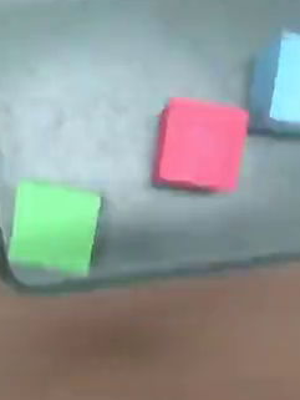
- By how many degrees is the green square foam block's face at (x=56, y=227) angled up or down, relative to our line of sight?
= down by 4 deg
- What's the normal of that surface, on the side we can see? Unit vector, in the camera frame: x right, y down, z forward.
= x=0.12, y=0.01, z=-0.99
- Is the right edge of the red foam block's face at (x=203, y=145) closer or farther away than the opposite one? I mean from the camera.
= farther away
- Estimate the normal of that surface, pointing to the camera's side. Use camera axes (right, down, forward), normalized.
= x=0.10, y=0.02, z=-0.99
